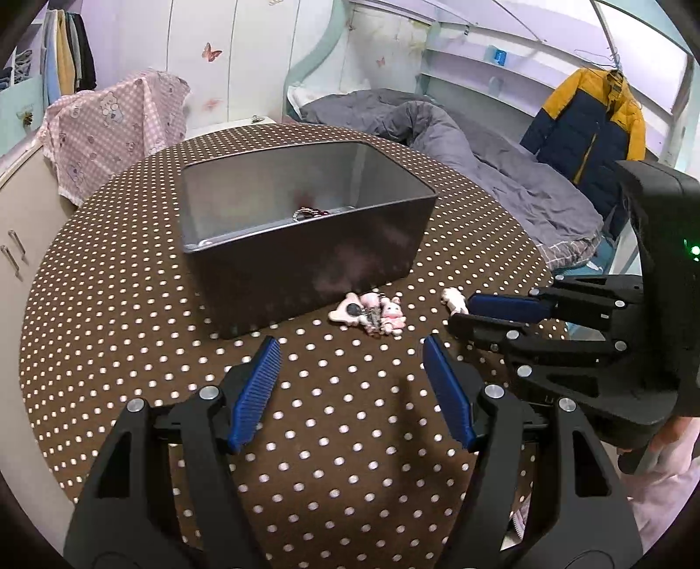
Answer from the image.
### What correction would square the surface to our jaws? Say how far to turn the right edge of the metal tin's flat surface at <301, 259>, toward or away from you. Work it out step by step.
Normal (right, down, forward): x=0.49, y=0.69, z=-0.53
Line between the fingertips: x=1.00, y=0.01, z=0.01
Result: Turn it toward me by 29°.

